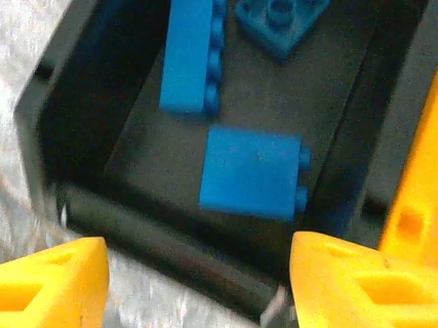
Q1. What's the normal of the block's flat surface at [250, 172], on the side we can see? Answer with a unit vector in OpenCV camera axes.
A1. [-0.08, -0.05, -1.00]

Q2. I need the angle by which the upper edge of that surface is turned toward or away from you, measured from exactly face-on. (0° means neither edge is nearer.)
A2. Away by 1 deg

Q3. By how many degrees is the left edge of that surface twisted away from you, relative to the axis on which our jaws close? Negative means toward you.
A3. 8

